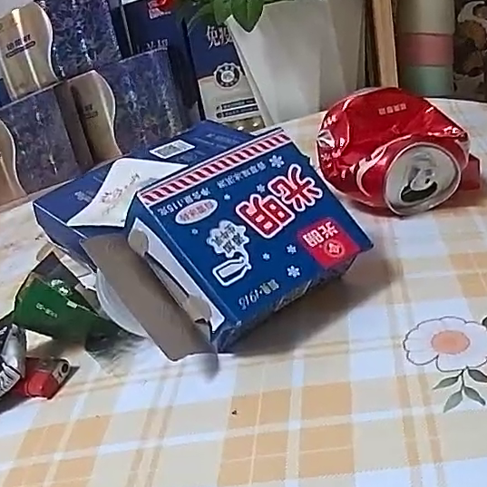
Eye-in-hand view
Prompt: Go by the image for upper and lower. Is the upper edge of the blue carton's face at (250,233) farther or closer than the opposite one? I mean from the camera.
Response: Farther.

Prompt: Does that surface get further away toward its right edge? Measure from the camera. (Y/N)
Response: Y

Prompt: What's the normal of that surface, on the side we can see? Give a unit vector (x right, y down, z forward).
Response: x=0.24, y=-0.52, z=-0.82

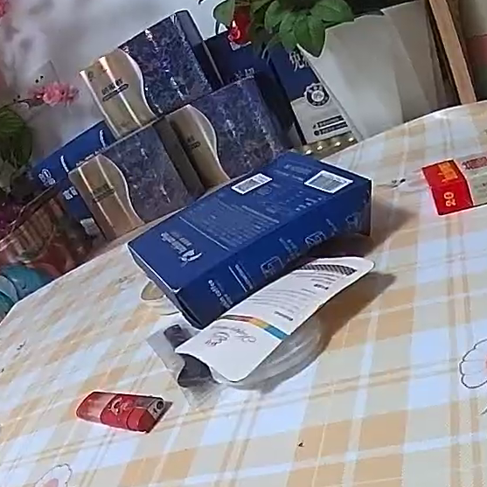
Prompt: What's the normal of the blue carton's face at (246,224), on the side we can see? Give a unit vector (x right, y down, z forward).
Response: x=-0.33, y=-0.83, z=-0.45

